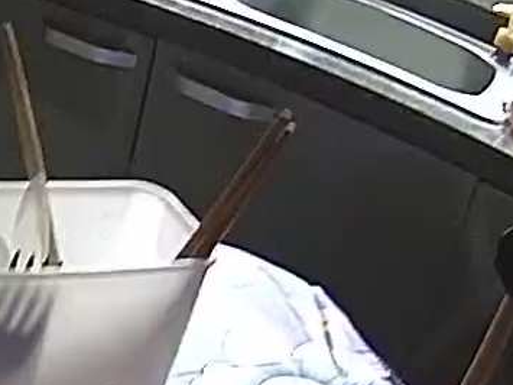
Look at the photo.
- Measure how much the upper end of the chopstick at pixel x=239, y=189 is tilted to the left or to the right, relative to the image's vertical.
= 34° to the right
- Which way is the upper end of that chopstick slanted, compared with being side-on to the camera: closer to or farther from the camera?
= Closer to the camera
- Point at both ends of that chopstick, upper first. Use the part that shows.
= x=289, y=114 and x=188, y=263
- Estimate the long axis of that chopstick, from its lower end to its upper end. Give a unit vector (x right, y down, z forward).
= x=0.57, y=-0.78, z=-0.26
